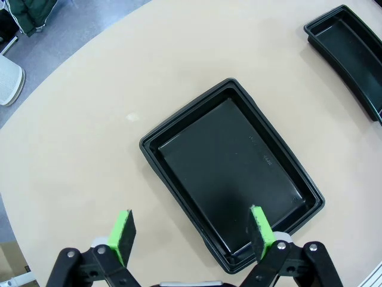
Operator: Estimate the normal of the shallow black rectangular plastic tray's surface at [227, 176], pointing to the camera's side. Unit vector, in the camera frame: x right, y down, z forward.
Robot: [-0.12, -0.19, -0.98]
